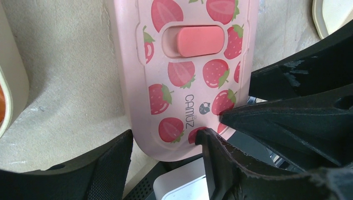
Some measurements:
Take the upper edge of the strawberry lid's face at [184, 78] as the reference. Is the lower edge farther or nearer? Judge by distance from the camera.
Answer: Farther.
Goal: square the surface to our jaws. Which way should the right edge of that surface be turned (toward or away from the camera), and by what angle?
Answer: Turn it toward the camera by 24°.
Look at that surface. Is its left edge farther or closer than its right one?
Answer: Closer.
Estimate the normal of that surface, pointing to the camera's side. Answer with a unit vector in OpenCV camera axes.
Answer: x=0.39, y=0.32, z=-0.86
